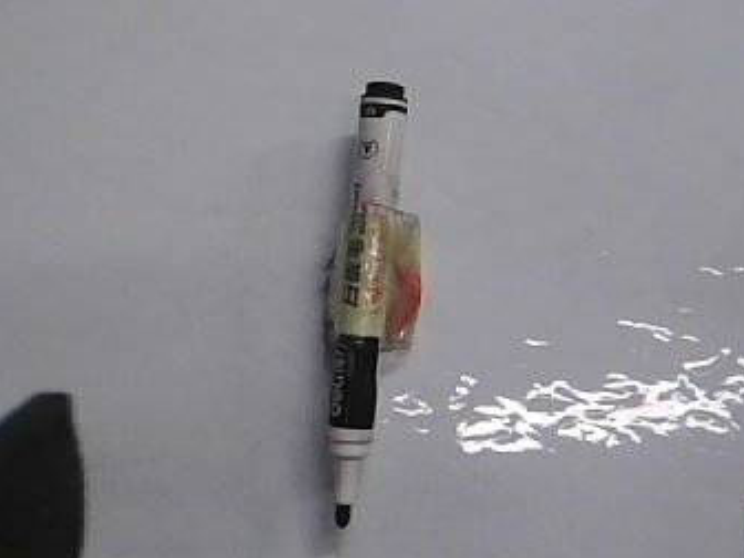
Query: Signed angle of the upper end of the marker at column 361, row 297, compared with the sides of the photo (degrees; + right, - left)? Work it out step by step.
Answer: Ends: upper column 379, row 81; lower column 341, row 526
Result: 5
